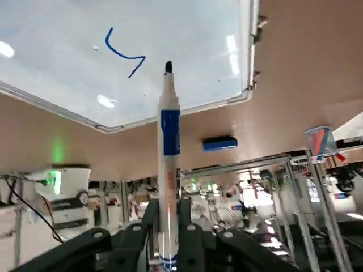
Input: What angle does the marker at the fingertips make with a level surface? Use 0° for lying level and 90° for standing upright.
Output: 69 degrees
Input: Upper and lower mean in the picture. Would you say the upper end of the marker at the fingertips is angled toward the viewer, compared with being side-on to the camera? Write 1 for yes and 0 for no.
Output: 1
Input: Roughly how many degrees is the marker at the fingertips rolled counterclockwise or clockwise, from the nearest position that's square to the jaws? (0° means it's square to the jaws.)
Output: CW by 1 degree
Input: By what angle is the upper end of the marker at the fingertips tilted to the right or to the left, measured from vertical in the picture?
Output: 0 degrees
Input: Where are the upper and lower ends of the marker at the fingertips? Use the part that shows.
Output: (169,61) and (168,269)
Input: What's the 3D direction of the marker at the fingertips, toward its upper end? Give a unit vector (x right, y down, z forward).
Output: (0.01, -1.00, -0.07)
